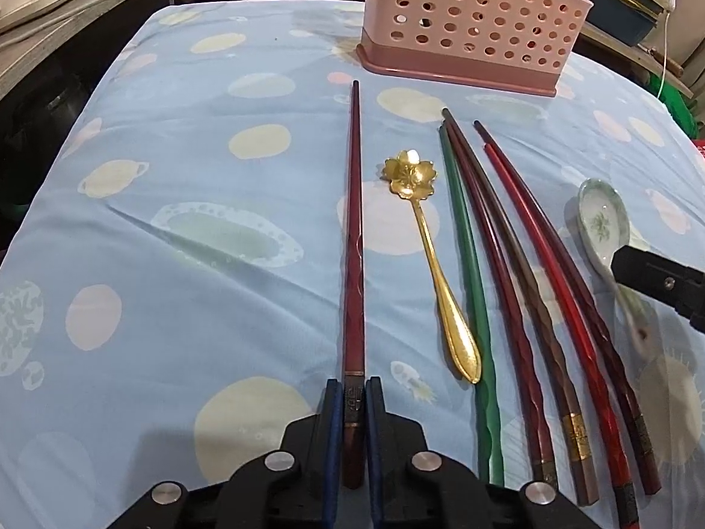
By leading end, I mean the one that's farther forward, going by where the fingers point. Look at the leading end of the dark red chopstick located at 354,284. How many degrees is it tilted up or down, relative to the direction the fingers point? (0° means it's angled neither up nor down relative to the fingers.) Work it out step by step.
Ends: upper 355,80; lower 352,488
Axis, lower to upper (right, down, forward): x=0.01, y=-0.83, z=0.56
Fingers: x=-0.01, y=-0.19, z=0.98
Result: Up by 45 degrees.
